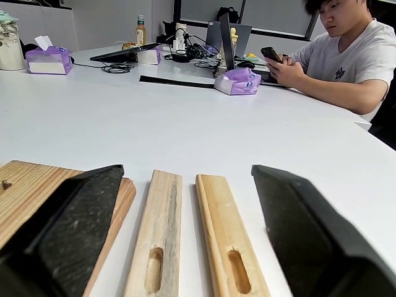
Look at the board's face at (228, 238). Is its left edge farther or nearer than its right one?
nearer
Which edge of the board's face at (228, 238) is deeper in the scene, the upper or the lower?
upper
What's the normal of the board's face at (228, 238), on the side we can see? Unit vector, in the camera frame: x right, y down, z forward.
(0.13, -0.84, -0.52)
